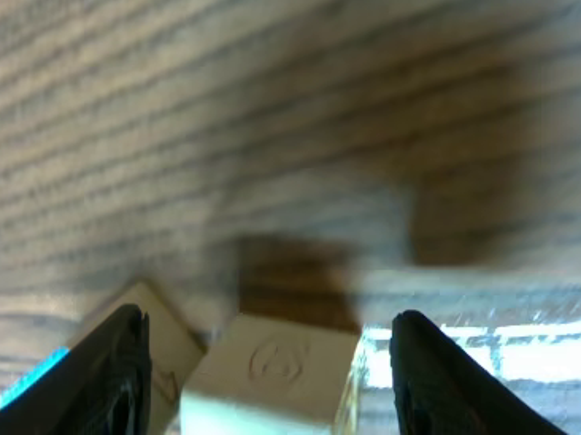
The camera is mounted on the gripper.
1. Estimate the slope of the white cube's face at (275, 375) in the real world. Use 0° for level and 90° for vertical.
85°.
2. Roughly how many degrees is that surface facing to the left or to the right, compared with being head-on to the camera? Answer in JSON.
{"direction": "right", "degrees": 2}
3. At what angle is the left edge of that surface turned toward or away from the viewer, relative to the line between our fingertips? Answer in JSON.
{"direction": "toward", "degrees": 1}
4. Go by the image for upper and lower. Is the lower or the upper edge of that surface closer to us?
Lower.
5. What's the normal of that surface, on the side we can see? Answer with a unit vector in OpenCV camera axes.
x=0.03, y=-0.88, z=-0.47
